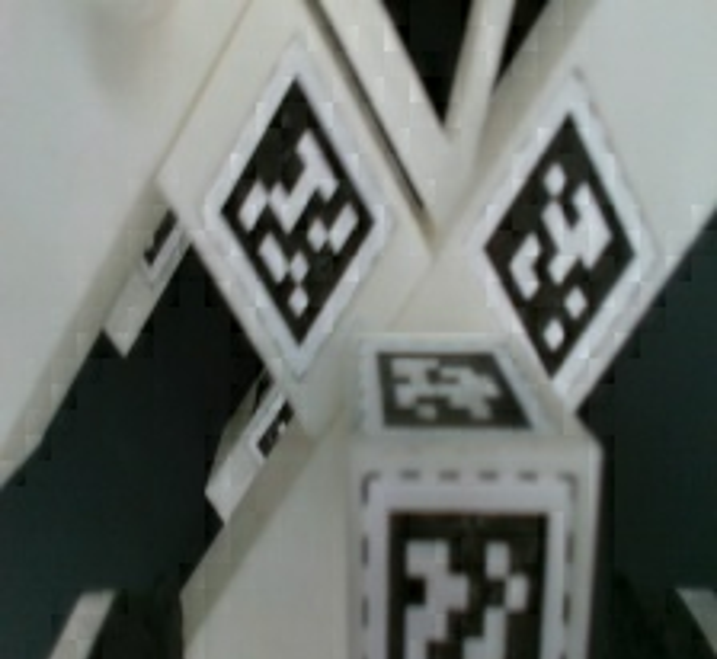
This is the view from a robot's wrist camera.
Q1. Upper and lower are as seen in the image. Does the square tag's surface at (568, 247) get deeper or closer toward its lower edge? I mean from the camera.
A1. deeper

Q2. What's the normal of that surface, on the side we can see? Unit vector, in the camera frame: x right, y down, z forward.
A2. (-0.02, 0.24, -0.97)

